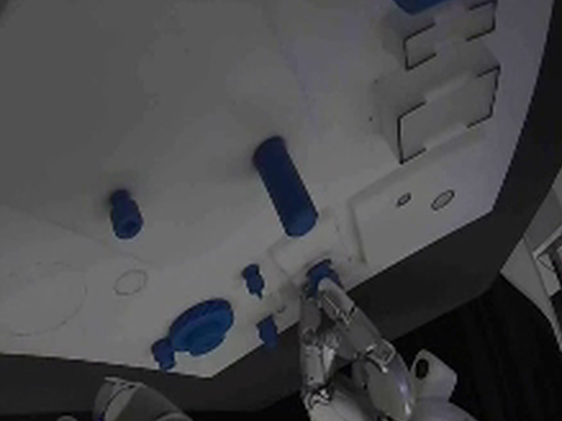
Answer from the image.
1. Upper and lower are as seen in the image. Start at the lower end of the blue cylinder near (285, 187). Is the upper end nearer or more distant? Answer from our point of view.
more distant
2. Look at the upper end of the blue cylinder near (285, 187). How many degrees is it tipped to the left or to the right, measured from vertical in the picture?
to the left by 25°
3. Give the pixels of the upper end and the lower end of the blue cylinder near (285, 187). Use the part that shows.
(263, 142) and (305, 232)
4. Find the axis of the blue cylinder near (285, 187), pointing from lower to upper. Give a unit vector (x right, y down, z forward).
[-0.41, -0.78, 0.47]
